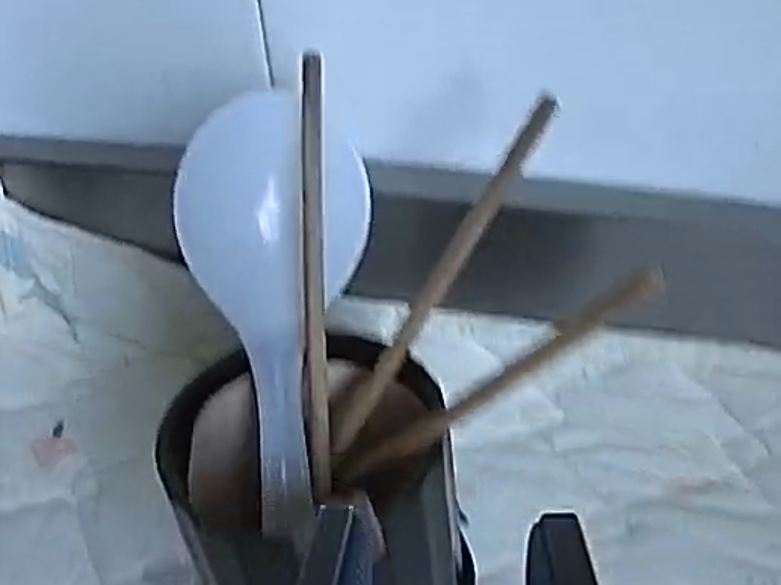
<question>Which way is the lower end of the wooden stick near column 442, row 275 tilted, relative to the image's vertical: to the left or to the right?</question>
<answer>To the left</answer>
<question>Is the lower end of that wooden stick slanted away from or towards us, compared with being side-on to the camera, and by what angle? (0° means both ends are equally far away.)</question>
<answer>7° away from us</answer>
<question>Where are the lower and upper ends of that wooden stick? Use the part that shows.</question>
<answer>column 332, row 453 and column 553, row 97</answer>
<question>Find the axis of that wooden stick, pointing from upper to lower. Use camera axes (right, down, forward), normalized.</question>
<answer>x=-0.52, y=0.84, z=0.16</answer>
